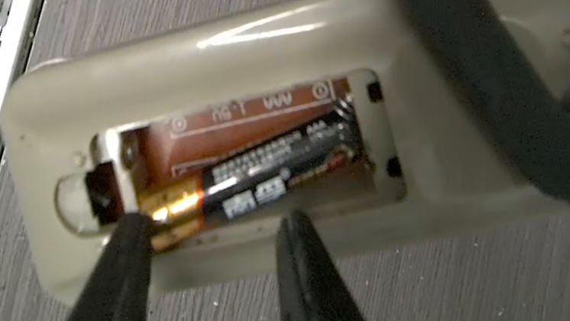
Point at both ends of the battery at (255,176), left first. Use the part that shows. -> (145,229) and (361,126)
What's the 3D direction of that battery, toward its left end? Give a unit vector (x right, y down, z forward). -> (-0.91, 0.40, 0.10)
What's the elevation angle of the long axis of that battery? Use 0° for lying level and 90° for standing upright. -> 10°
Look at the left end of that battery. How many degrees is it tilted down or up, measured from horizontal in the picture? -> 25° down
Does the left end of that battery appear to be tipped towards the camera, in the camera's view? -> no
